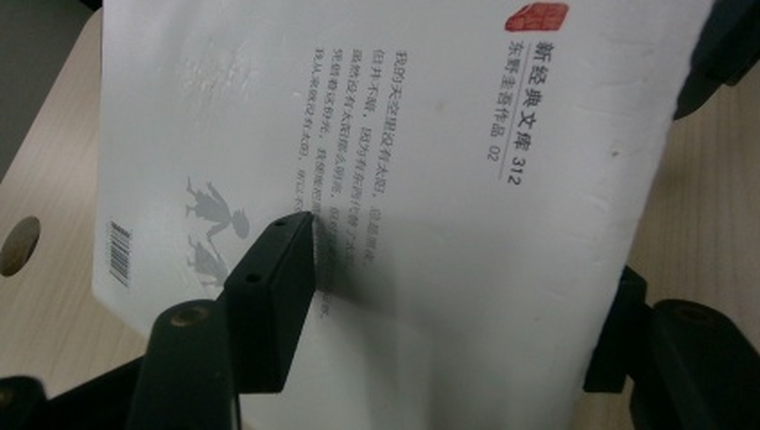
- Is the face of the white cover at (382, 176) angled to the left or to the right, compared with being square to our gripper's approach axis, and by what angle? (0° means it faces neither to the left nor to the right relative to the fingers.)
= 33 degrees left
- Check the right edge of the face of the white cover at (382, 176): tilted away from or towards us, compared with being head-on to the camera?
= Towards
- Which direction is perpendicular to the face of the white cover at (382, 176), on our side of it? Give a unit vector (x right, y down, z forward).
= x=-0.52, y=0.03, z=-0.85
